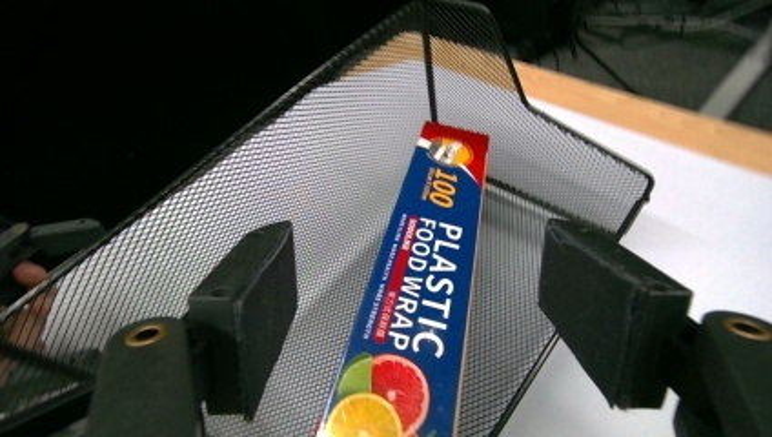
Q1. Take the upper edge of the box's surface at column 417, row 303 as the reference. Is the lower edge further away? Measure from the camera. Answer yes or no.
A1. no

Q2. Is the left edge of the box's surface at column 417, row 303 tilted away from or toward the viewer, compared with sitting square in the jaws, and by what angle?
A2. 2 deg toward

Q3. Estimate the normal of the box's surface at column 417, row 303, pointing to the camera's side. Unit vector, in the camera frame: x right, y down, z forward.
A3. (0.04, -0.70, -0.71)

